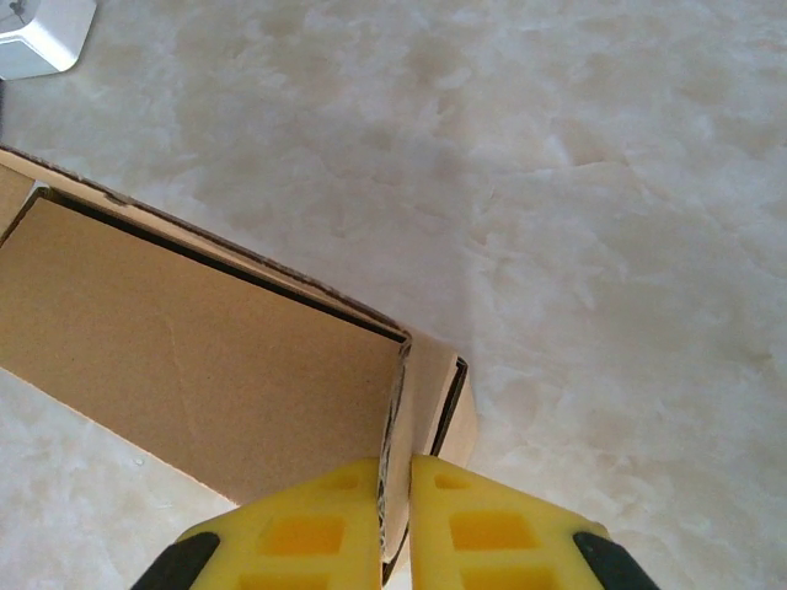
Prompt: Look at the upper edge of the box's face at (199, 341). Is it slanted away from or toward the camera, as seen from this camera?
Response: Away.

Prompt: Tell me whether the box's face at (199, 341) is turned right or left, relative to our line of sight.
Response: Left.

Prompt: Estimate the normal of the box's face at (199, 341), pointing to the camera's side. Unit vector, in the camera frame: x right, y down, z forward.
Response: x=-0.16, y=-0.33, z=-0.93

